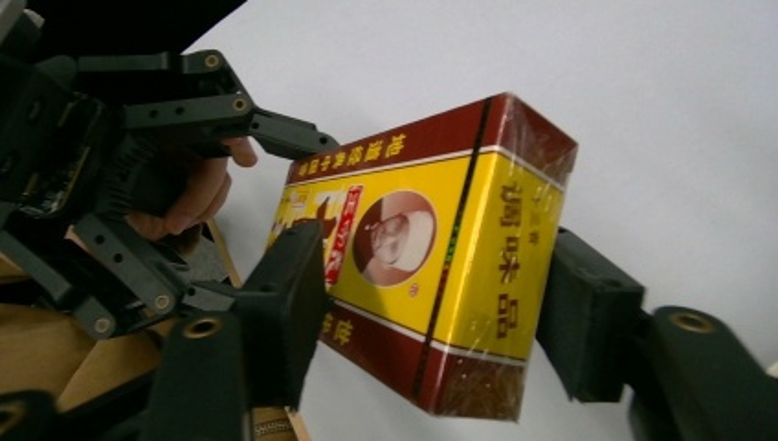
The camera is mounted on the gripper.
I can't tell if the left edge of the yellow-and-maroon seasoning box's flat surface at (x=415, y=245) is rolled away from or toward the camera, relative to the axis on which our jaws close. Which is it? Away from the camera
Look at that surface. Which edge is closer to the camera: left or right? The right edge
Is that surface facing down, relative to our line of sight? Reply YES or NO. NO
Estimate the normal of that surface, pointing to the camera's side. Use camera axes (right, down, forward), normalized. x=-0.79, y=-0.28, z=-0.55
